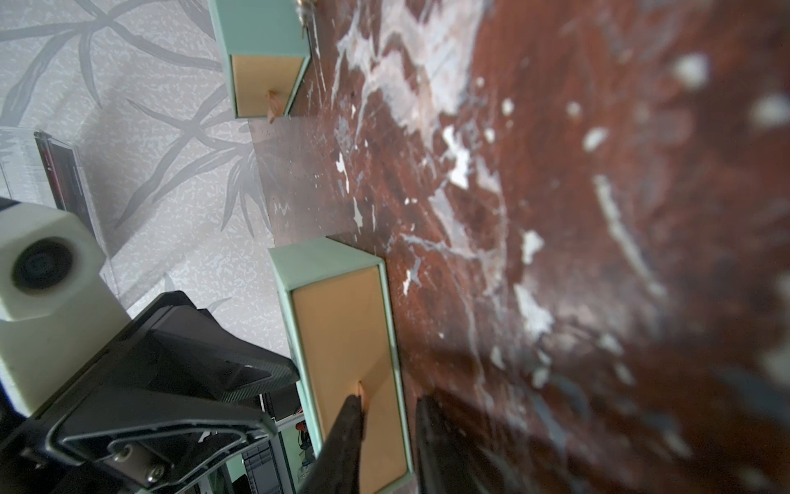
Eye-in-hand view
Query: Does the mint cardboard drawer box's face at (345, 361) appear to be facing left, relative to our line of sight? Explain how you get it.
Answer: Normal (right, down, forward): x=0.46, y=0.10, z=-0.88
Result: no
